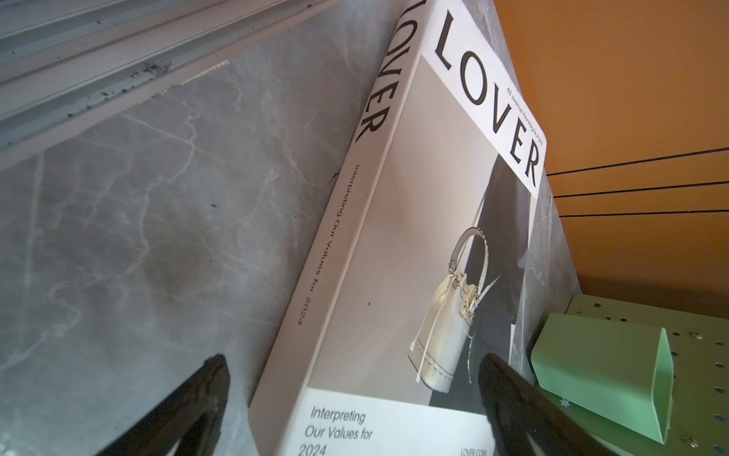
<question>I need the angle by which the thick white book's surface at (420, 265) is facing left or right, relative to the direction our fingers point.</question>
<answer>Right by 37 deg.</answer>
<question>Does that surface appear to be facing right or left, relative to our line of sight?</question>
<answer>Right.</answer>
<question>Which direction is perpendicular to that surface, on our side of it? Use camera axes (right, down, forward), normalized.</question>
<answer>[0.59, -0.01, -0.81]</answer>
